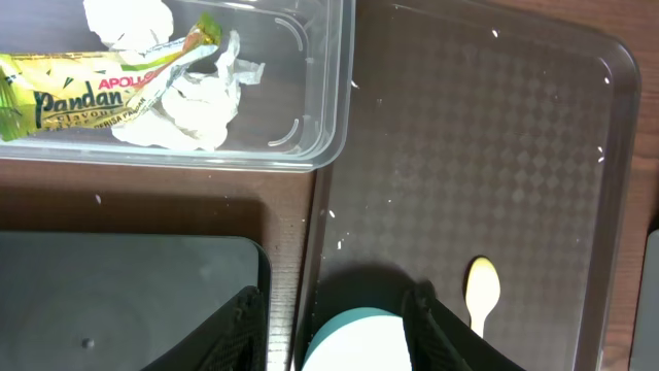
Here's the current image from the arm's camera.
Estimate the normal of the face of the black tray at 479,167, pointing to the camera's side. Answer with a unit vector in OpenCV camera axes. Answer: x=0.18, y=0.03, z=-0.98
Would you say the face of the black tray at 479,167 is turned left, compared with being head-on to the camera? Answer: No
